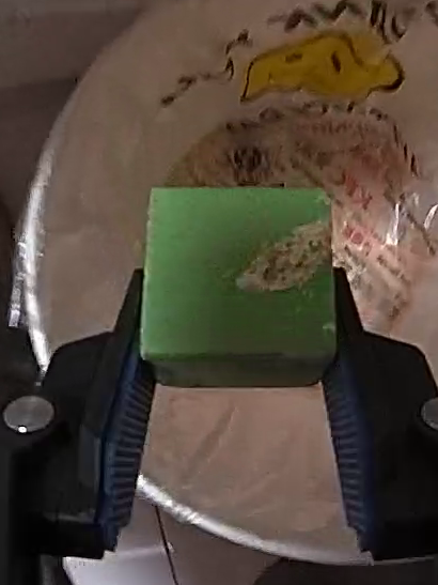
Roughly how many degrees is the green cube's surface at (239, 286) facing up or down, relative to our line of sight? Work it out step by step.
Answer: Normal (right, down, forward): [-0.05, -0.26, -0.97]
Result: Up by 15°.
